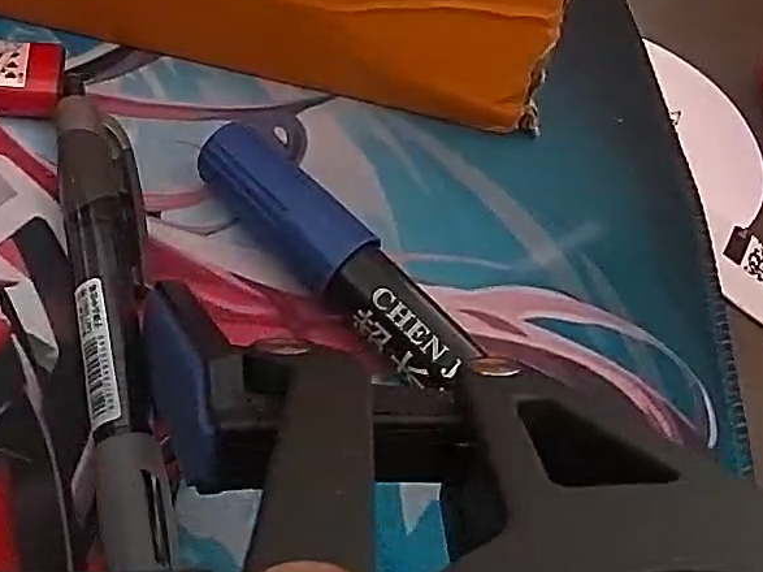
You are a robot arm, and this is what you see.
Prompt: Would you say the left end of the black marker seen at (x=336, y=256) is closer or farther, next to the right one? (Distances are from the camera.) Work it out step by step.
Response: Ends: left (x=210, y=136); right (x=459, y=377)
Axis, right to left (right, down, forward): x=-0.70, y=-0.67, z=0.25
Result: farther

